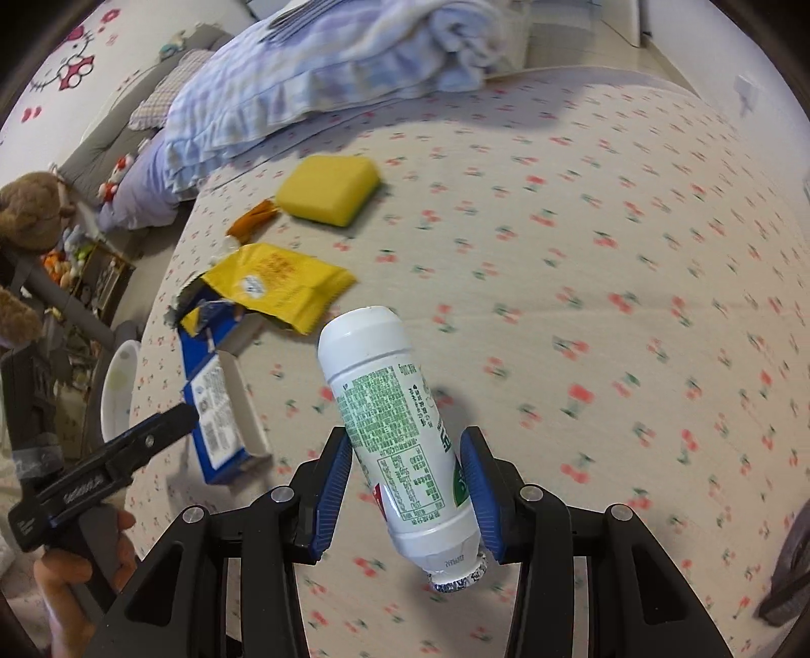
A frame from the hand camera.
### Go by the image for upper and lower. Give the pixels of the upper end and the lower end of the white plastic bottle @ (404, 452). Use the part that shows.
(351, 311) and (462, 588)

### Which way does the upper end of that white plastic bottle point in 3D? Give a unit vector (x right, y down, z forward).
[-0.36, -0.89, 0.29]

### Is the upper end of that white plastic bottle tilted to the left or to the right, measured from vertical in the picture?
left

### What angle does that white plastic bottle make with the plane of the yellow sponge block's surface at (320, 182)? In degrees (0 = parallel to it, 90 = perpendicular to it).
8 degrees

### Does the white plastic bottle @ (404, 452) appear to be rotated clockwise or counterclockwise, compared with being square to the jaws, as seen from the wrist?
CCW

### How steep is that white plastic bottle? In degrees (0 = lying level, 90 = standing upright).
10 degrees

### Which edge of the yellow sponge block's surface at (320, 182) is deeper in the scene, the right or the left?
left

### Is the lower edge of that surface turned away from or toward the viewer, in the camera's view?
toward

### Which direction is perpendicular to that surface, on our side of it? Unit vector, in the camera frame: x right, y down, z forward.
[-0.33, -0.31, -0.89]

